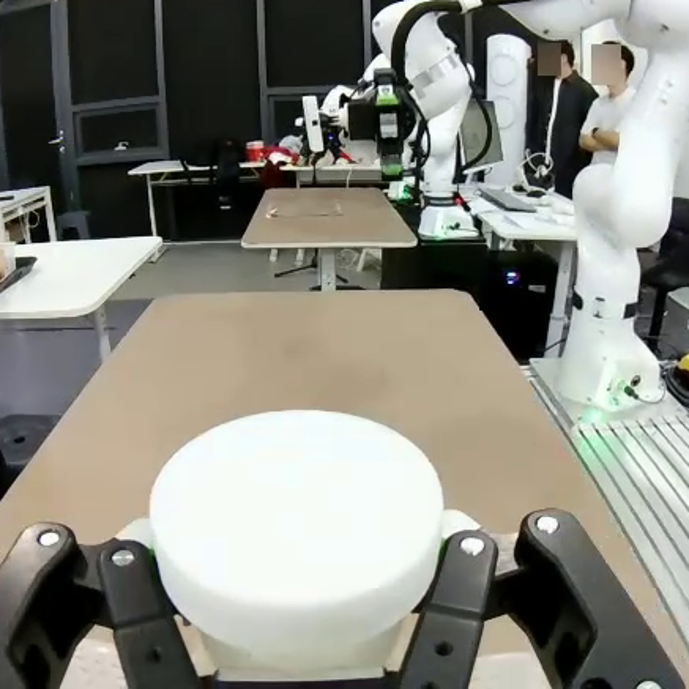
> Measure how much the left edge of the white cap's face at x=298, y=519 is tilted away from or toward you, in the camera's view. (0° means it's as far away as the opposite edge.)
3° away from me
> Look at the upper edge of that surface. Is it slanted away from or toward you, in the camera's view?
away from me
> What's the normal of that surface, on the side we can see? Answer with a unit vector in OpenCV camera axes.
x=0.00, y=-0.86, z=-0.51
